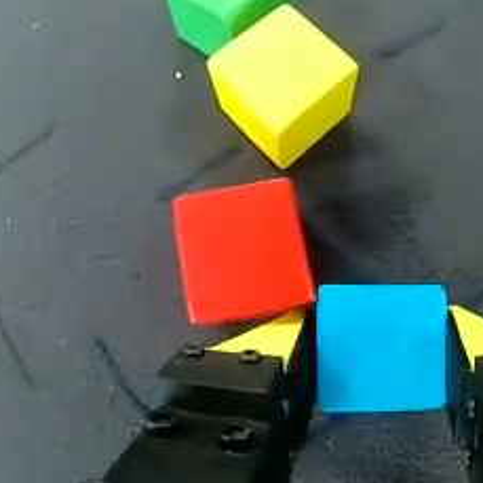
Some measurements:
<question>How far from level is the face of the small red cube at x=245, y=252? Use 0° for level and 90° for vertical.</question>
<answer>4 degrees</answer>
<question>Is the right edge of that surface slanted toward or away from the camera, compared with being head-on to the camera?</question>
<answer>toward</answer>
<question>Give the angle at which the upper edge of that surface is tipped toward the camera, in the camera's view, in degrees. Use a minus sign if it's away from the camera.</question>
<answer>-6</answer>
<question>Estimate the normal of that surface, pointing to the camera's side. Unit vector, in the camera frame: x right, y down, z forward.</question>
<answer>(-0.19, -0.13, -0.97)</answer>
